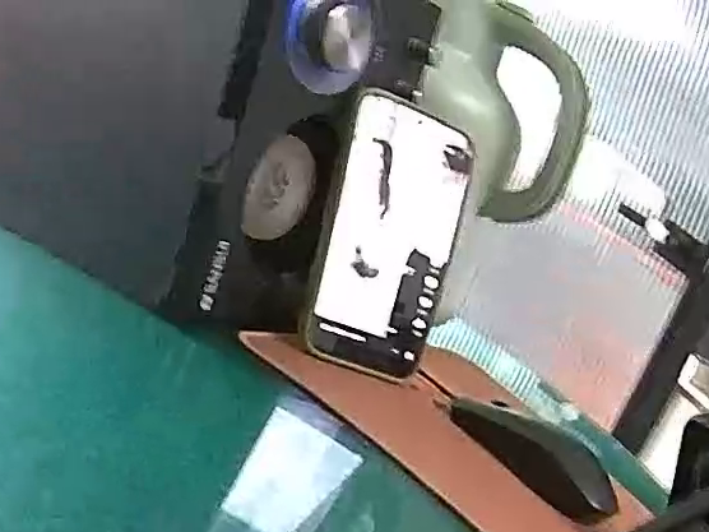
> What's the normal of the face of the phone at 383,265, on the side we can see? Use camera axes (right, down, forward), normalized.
[0.50, 0.22, -0.84]
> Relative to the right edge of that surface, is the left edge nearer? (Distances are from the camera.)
yes
